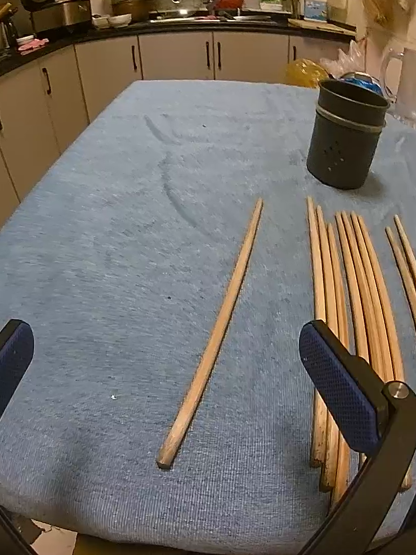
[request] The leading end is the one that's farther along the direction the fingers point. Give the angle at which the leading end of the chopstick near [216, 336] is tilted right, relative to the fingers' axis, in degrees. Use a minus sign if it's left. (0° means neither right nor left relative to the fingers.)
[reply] 25
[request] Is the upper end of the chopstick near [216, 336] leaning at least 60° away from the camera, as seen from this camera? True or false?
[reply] False.
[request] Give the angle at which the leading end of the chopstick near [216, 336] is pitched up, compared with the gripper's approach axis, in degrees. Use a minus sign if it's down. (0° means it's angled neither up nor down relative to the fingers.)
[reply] 25
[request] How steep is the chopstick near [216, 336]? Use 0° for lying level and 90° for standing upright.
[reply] 2°.
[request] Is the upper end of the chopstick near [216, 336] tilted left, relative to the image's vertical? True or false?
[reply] False.
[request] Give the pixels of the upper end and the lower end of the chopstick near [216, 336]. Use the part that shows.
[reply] [261, 198] and [161, 468]
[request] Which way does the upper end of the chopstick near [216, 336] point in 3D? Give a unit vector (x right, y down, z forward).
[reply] [0.29, -0.70, 0.65]
